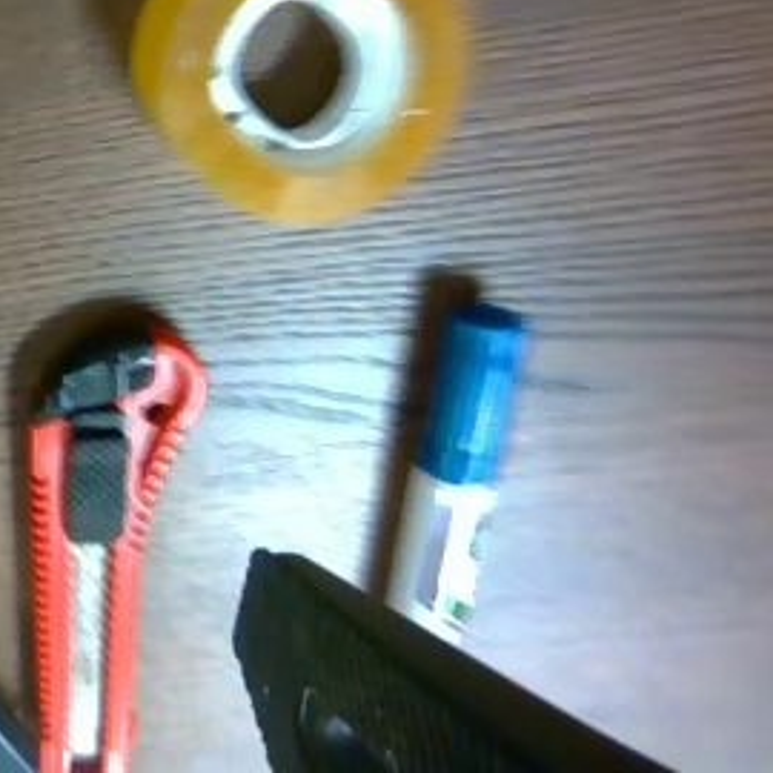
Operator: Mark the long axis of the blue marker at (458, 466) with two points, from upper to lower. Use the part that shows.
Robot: (498, 306) and (417, 628)
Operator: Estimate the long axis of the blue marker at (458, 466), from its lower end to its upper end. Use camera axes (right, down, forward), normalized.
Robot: x=0.18, y=-0.86, z=-0.48
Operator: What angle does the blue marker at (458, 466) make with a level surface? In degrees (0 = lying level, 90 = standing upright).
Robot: 1 degree
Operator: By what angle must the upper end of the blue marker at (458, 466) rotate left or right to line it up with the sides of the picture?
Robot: Turn it 14 degrees left
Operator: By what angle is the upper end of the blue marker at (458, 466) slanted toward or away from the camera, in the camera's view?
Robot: 32 degrees toward the camera
